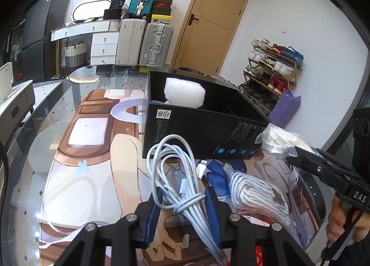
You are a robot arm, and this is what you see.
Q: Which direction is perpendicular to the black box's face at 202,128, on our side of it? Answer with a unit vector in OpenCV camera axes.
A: (0.22, 0.65, -0.73)
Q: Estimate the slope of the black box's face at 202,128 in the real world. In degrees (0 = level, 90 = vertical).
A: 90°
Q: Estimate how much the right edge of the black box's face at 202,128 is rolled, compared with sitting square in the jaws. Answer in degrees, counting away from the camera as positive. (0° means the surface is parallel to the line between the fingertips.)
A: 12
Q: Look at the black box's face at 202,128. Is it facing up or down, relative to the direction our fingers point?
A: down
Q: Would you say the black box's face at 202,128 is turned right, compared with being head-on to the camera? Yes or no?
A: yes
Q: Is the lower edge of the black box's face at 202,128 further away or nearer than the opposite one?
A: further away
